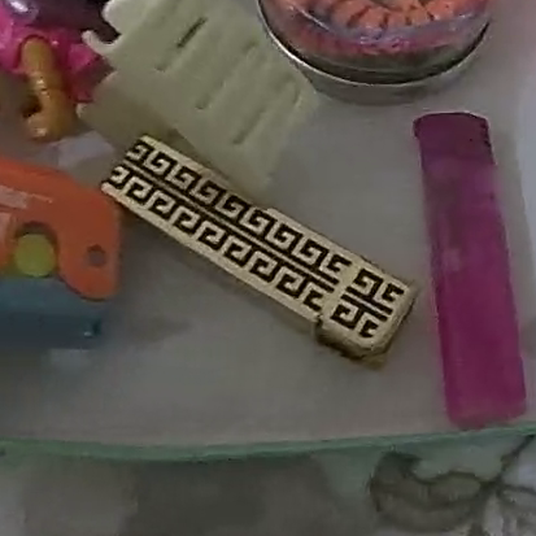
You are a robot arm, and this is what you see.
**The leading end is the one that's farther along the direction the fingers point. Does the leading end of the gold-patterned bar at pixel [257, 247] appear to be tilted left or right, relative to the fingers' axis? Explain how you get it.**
Ends: left [119, 156]; right [398, 334]
Axis, right to left (right, down, forward): [-0.83, -0.54, 0.16]
Fingers: [-0.01, -0.49, 0.87]
Result: left

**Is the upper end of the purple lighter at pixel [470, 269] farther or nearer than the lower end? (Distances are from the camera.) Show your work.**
Ends: upper [449, 111]; lower [486, 427]
Axis, lower to upper (right, down, forward): [-0.01, -0.94, 0.34]
Result: farther

